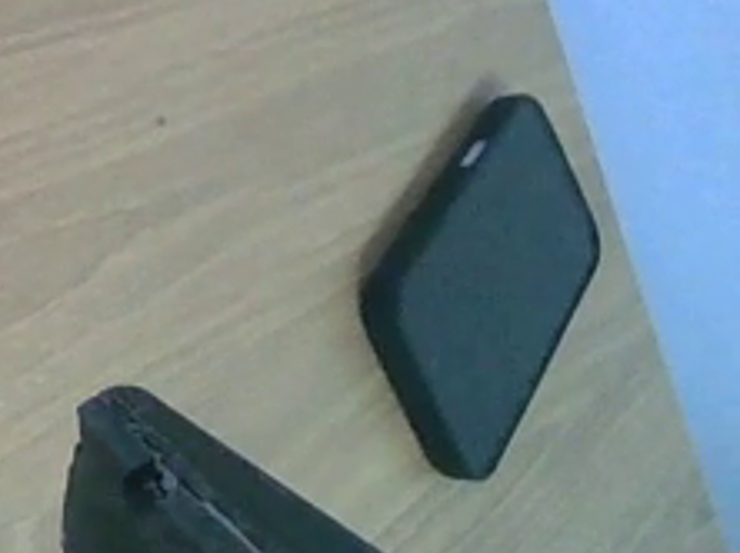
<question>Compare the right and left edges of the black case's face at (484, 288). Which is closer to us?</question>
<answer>The left edge</answer>
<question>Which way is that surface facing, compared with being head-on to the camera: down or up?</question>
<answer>Up</answer>
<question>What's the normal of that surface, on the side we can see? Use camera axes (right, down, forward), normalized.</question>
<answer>[0.88, -0.08, -0.48]</answer>
